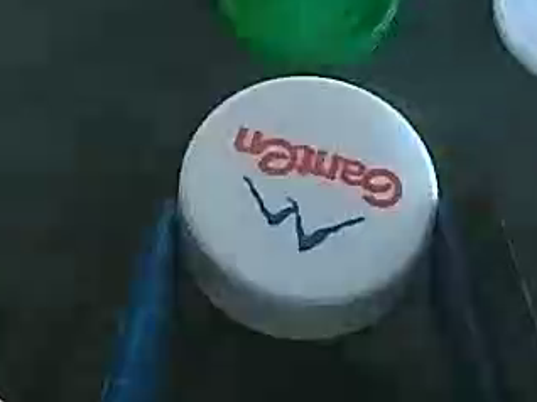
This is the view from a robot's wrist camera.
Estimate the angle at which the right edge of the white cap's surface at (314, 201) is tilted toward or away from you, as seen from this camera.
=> Away from me by 4°
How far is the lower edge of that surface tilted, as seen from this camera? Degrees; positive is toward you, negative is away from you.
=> 25
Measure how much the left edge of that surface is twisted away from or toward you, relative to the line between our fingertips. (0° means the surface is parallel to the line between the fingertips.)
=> Toward me by 2°
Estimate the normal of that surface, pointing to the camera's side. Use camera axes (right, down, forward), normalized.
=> x=0.03, y=-0.42, z=-0.91
